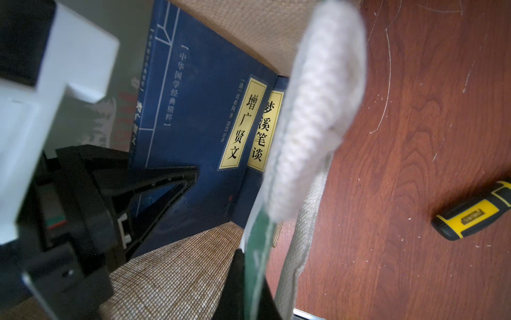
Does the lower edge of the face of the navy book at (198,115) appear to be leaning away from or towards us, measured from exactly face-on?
away from us
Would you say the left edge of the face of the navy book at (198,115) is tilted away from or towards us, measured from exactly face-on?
towards us
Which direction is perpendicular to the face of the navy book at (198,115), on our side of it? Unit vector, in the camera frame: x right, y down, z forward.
[0.70, 0.46, -0.54]
